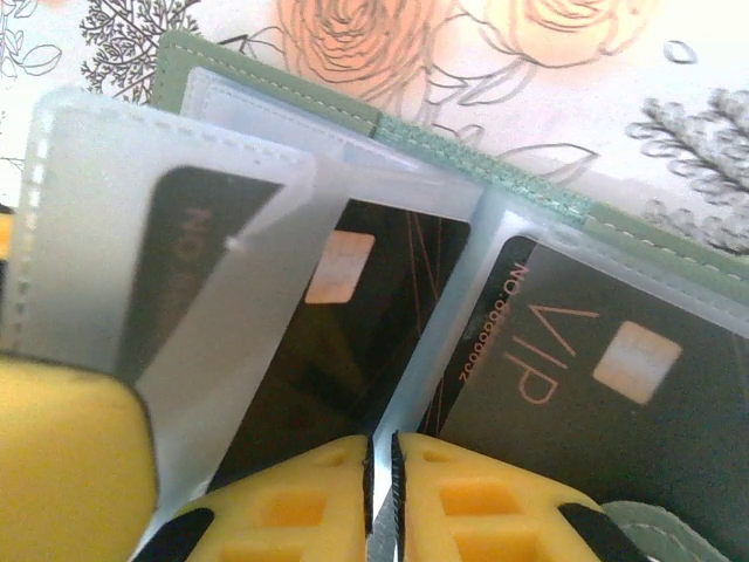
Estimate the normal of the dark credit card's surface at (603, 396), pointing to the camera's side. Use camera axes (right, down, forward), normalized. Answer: (-0.46, 0.12, -0.88)
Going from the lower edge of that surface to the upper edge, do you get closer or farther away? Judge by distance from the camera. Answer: closer
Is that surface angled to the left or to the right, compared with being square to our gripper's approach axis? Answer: left
